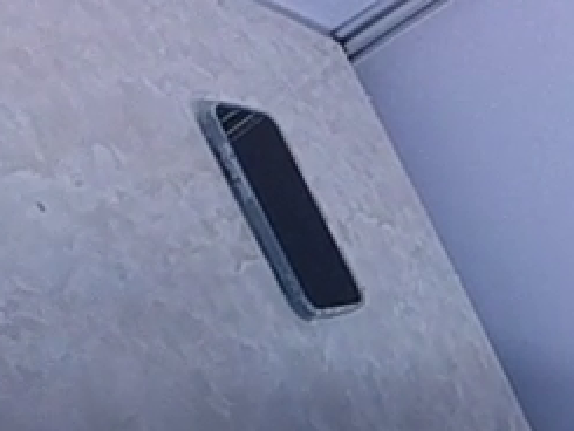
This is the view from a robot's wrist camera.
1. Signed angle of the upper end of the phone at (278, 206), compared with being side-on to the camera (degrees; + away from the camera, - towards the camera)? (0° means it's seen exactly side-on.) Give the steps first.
Ends: upper (220, 94); lower (336, 318)
Axis, lower to upper (right, down, forward): [-0.45, -0.86, 0.25]
Result: 16
